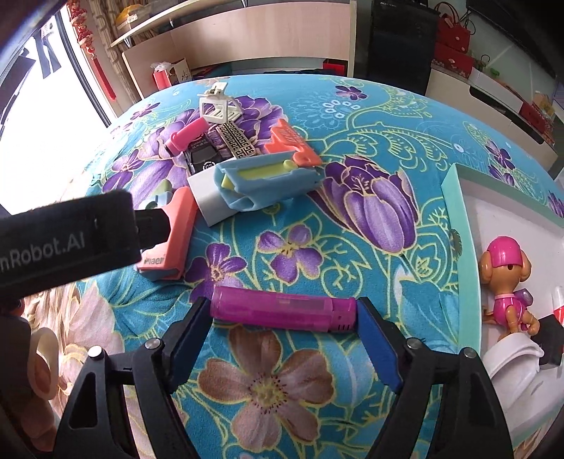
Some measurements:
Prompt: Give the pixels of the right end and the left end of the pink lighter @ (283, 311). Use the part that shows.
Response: (356, 318) and (211, 300)

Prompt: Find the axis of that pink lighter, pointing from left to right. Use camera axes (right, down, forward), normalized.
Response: (0.99, 0.11, -0.06)

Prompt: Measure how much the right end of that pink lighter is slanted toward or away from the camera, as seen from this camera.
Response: 1 degree toward the camera

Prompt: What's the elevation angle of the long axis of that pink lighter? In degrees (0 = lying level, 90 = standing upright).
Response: 5 degrees

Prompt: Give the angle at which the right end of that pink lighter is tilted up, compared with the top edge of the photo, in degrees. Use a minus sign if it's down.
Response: -7

